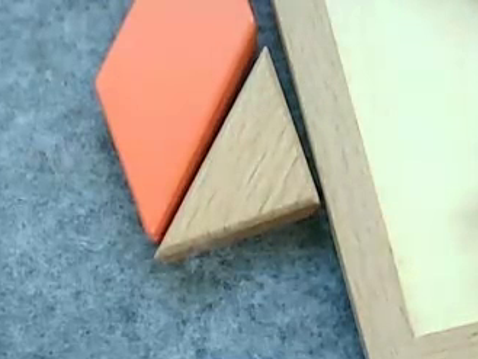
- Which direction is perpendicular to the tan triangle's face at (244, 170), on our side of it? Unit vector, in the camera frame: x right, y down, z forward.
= x=-0.13, y=-0.38, z=-0.92
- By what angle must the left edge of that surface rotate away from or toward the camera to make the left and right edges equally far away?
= Turn it 8 deg toward the camera.
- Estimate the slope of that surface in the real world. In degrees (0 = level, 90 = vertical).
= 4 deg.
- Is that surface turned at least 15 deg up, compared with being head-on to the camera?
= Yes.
